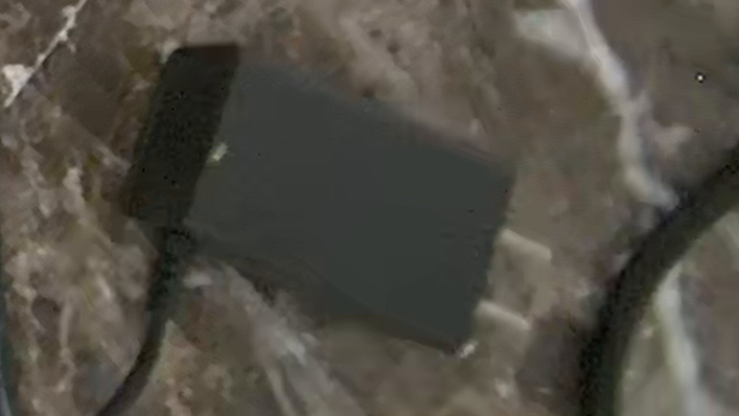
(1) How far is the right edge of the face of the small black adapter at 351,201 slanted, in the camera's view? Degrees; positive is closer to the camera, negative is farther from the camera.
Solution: -32
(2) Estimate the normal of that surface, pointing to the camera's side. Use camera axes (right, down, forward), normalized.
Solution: (0.54, 0.13, -0.83)
